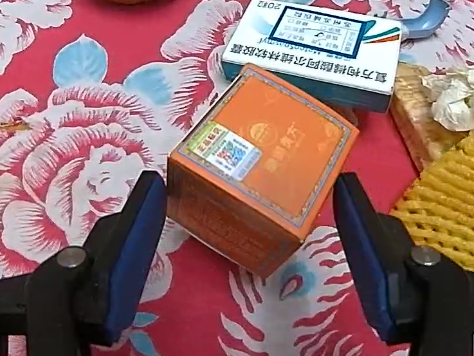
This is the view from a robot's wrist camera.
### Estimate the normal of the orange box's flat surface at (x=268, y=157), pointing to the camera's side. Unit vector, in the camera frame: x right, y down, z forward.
(0.16, -0.40, -0.90)

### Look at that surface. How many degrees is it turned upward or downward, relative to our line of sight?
upward by 28 deg

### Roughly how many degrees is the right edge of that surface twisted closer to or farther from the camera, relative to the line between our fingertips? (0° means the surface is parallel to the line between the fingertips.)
farther from the camera by 10 deg

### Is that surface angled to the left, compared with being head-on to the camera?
nope

